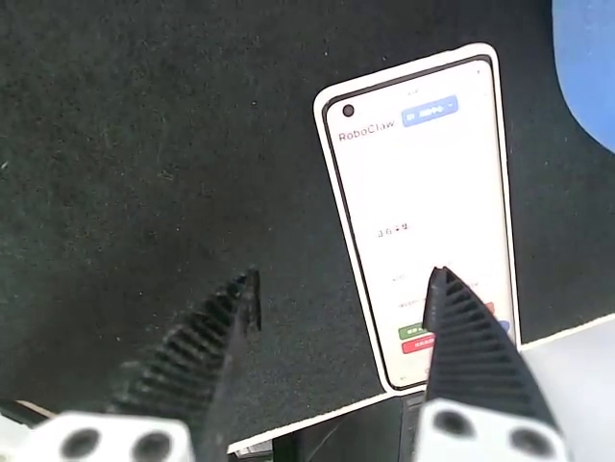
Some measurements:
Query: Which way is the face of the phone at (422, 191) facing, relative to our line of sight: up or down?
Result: Down
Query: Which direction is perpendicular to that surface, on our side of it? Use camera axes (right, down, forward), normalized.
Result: [0.07, 0.39, -0.92]
